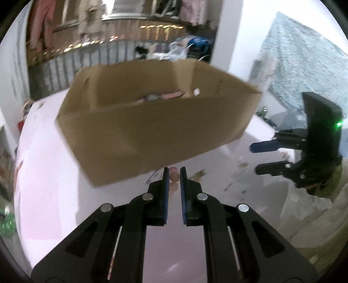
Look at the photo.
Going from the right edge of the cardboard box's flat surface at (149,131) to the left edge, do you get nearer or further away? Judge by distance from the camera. nearer
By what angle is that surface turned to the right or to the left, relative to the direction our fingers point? right by 30 degrees
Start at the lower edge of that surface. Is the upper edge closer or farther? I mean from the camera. closer
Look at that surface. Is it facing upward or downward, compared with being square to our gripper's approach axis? down
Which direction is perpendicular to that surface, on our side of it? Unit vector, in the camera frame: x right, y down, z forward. [0.45, 0.65, -0.62]
